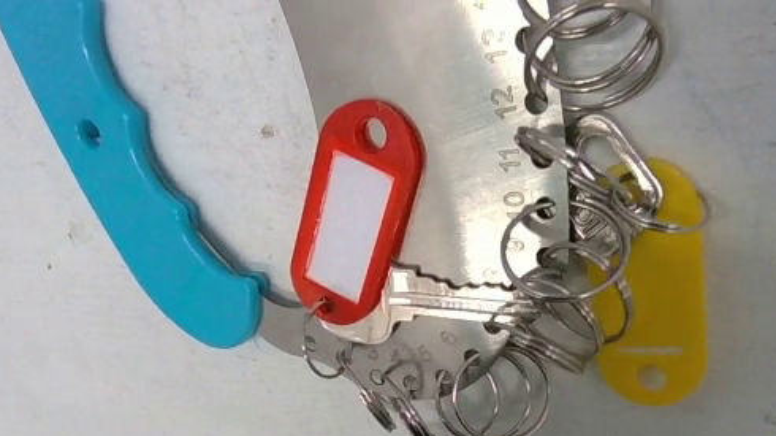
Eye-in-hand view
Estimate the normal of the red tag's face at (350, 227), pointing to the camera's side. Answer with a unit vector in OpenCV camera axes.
x=-0.43, y=0.16, z=-0.89
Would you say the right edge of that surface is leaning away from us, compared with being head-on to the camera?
no
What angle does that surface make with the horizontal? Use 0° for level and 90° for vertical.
5°
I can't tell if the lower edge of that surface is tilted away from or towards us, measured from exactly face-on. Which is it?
away
